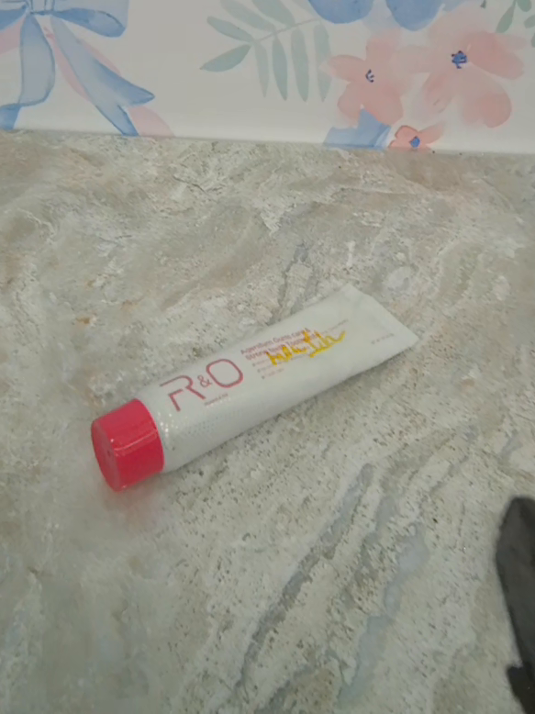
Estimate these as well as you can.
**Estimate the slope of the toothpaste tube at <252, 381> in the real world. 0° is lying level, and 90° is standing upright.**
7 deg.

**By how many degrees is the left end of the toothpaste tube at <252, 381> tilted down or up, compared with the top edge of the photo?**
Down by 29 deg.

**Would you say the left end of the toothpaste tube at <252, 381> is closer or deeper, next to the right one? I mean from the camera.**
Closer.

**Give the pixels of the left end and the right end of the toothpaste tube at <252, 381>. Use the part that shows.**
<99, 466> and <398, 300>

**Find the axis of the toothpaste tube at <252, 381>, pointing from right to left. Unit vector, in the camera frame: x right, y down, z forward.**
x=-0.74, y=0.37, z=-0.56

